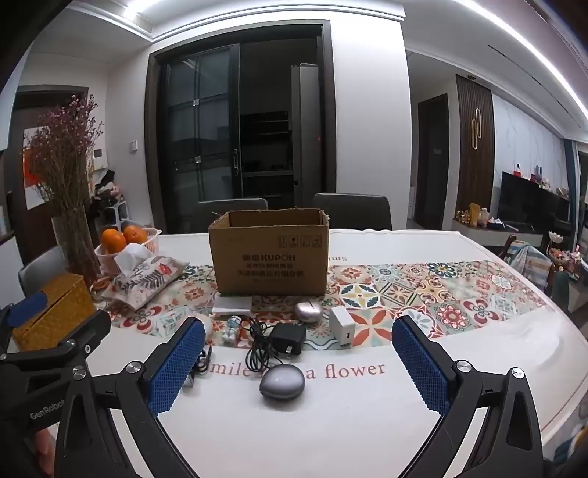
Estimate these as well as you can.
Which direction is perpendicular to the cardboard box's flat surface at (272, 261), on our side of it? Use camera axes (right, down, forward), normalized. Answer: (-0.03, 0.38, -0.93)
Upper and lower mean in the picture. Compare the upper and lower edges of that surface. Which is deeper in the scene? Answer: Lower
